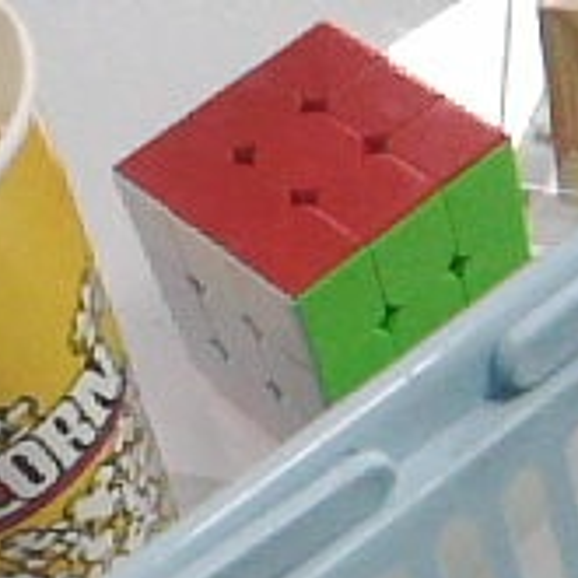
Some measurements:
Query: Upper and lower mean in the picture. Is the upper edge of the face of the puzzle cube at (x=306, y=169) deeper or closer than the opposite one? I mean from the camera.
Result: deeper
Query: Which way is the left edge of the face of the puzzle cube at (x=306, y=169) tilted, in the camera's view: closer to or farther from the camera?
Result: farther from the camera
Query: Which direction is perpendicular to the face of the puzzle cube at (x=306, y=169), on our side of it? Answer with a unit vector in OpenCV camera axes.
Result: x=-0.23, y=-0.71, z=-0.67
